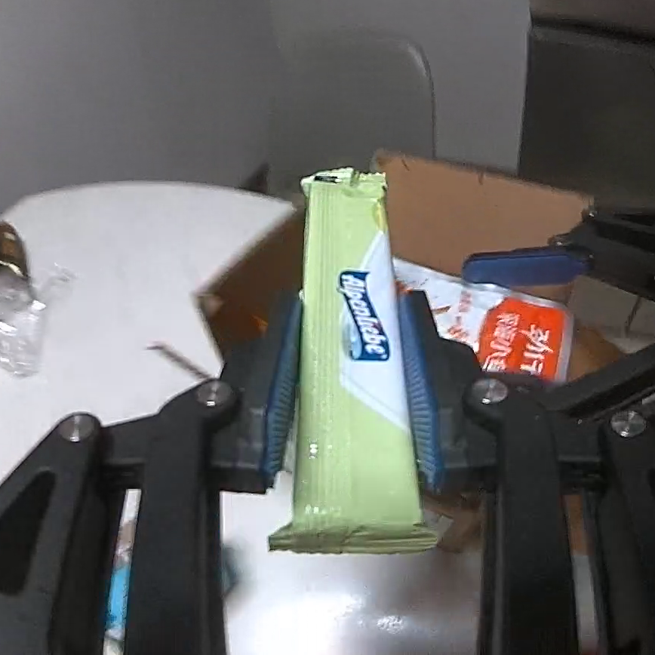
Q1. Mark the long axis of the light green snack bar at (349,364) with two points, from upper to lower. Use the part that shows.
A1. (343,168) and (357,556)

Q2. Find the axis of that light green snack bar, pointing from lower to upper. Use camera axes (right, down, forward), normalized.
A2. (0.00, -0.86, 0.51)

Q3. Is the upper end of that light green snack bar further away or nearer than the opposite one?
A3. Further away

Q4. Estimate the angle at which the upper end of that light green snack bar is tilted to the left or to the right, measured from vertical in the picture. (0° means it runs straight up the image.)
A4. Left by 2 degrees

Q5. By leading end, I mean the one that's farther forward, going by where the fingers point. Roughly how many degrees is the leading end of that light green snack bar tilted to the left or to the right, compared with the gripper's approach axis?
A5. Left by 2 degrees

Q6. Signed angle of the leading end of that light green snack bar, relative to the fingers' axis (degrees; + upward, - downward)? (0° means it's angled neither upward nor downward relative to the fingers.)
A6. 26

